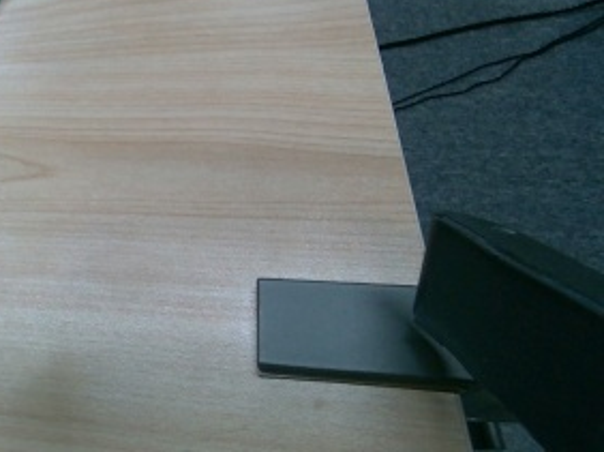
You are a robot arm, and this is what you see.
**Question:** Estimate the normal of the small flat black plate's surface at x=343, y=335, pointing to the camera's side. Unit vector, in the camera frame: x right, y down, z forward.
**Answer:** (0.13, -0.49, -0.86)

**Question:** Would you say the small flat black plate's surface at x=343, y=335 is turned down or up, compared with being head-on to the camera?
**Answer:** Up.

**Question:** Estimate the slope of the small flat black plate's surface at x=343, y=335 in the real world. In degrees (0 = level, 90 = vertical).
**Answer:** 2 deg.

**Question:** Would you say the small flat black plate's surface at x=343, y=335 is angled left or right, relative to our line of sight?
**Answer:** Right.

